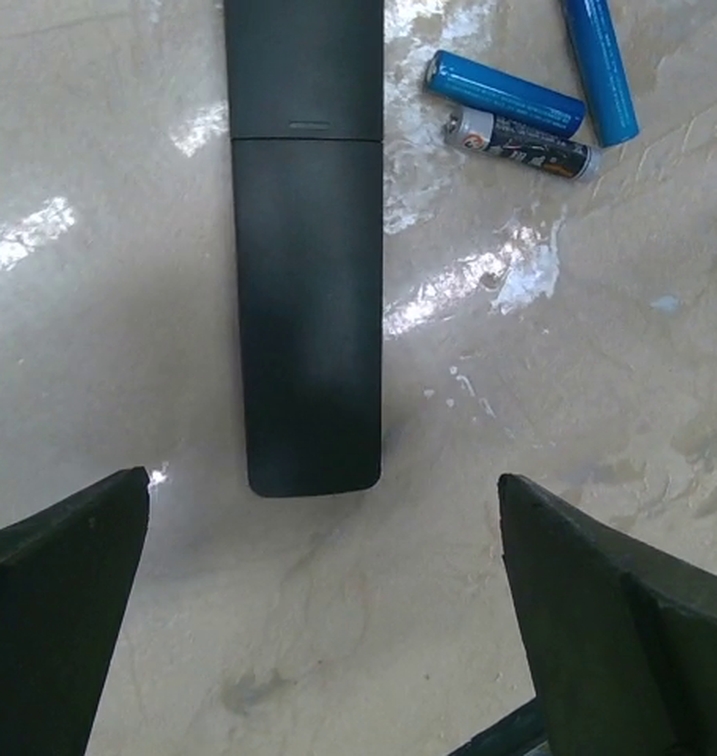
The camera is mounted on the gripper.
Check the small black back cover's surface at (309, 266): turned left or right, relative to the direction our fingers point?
Right.

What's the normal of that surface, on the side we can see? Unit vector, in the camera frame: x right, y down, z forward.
[0.19, 0.25, -0.95]

